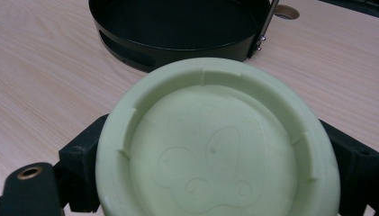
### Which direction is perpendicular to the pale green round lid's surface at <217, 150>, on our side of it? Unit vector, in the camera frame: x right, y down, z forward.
[0.02, -0.40, -0.92]

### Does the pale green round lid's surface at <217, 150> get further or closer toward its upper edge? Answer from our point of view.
Further.

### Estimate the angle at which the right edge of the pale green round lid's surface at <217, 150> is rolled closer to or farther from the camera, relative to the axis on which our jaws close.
0 degrees.

